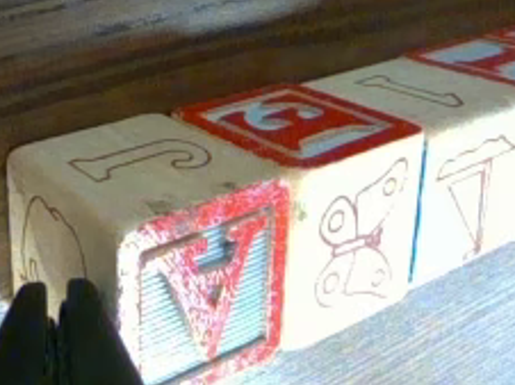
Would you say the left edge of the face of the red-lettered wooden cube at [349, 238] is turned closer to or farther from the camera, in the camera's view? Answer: closer
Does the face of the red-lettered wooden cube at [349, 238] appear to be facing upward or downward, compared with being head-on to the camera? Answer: down
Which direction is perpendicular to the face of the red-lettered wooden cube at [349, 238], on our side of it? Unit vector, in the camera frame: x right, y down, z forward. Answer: x=0.69, y=0.33, z=-0.65
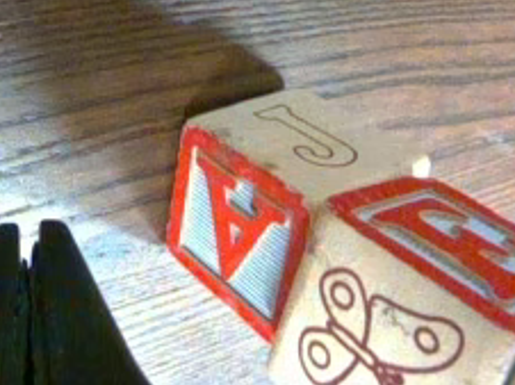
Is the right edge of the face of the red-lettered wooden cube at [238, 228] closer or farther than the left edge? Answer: closer
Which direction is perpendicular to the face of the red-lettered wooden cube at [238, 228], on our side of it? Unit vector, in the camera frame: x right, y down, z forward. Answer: x=-0.75, y=0.20, z=-0.63
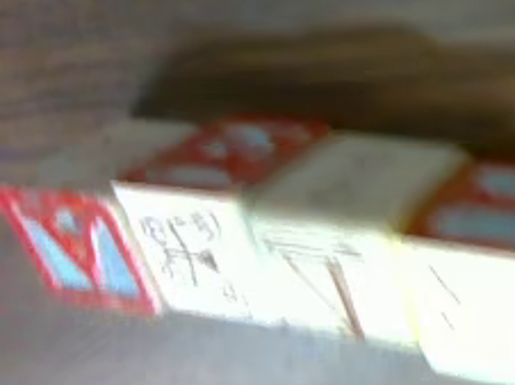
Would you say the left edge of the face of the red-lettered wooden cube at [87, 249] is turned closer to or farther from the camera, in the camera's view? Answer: farther
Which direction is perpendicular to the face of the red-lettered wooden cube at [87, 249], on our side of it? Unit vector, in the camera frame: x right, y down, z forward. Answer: x=-0.62, y=0.52, z=-0.58
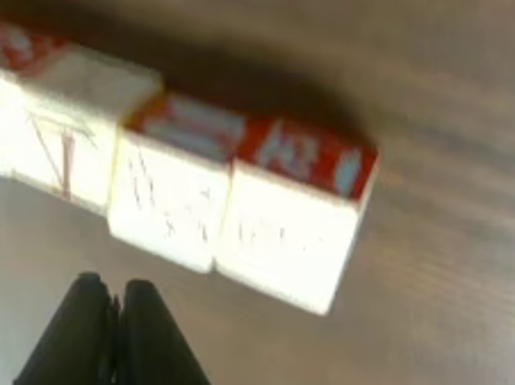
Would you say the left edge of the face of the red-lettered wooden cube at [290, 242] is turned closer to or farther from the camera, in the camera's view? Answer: farther
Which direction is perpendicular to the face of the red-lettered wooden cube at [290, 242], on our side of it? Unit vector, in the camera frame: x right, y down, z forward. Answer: x=-0.29, y=0.48, z=-0.83
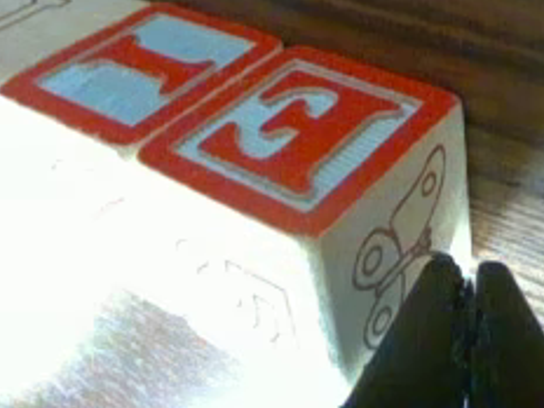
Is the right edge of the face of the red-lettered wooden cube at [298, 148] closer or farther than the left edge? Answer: closer
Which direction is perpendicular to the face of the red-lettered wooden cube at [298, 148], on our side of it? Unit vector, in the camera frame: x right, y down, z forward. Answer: x=-0.19, y=-0.72, z=-0.66
